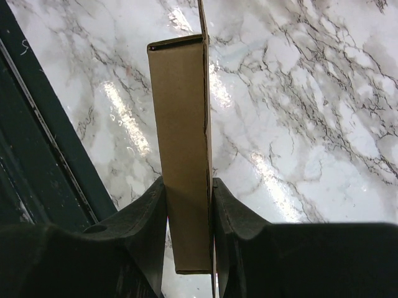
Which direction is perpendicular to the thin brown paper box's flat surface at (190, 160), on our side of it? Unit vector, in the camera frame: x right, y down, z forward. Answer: [-0.10, 0.35, -0.93]
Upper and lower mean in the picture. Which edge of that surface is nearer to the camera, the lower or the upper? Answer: Upper.
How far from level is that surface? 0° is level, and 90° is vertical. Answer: 19°.
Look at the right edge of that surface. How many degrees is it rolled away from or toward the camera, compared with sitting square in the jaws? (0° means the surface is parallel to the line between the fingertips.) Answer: 6° toward.
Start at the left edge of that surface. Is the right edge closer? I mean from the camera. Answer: Yep.
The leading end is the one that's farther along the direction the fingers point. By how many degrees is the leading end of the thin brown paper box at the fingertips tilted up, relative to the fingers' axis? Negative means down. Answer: 61
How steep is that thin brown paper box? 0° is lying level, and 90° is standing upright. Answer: 19°.
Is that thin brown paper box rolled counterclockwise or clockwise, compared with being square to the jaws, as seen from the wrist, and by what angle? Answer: 1° counterclockwise.
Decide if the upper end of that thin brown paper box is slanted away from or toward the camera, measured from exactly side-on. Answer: Toward.
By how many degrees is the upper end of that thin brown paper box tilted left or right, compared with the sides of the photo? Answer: 3° left.
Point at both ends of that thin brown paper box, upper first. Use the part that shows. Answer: (177, 0) and (192, 274)
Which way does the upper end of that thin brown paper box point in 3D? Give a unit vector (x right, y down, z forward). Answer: [-0.03, -0.93, -0.35]
